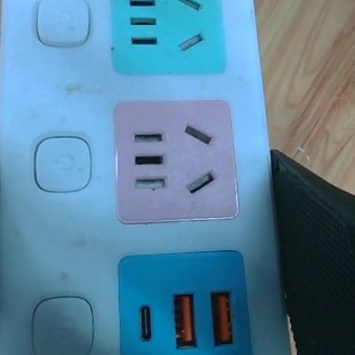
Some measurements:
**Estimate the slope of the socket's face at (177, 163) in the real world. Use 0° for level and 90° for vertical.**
2°

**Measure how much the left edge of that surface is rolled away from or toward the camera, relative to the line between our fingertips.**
toward by 5°

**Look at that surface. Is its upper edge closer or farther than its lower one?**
farther

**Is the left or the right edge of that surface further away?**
right

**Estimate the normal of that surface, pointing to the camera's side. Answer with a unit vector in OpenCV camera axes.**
[0.16, -0.11, -0.98]

